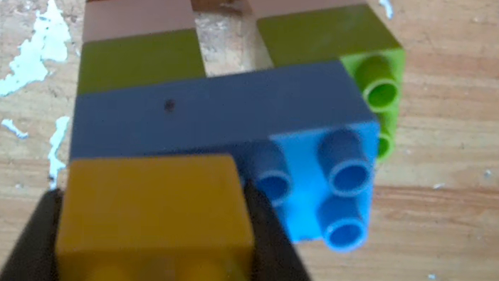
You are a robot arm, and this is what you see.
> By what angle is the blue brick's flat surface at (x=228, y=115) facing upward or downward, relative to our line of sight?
Upward by 45 degrees.
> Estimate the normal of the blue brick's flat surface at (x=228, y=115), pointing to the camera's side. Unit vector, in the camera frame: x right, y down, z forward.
[0.01, -0.67, -0.74]
